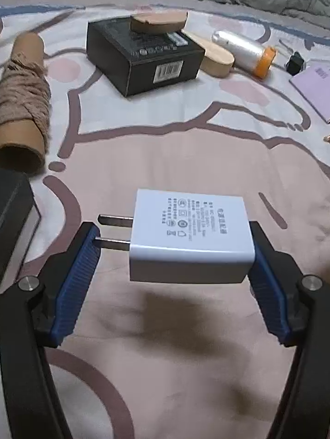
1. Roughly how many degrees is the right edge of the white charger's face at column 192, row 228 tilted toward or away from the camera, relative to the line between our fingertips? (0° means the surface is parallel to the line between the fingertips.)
away by 4°
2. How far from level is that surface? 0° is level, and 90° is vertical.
9°
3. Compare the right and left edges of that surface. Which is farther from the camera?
right
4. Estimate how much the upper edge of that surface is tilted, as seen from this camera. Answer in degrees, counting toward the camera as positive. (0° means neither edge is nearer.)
-36
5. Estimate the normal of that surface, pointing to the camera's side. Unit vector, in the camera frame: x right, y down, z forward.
x=0.08, y=-0.61, z=-0.79
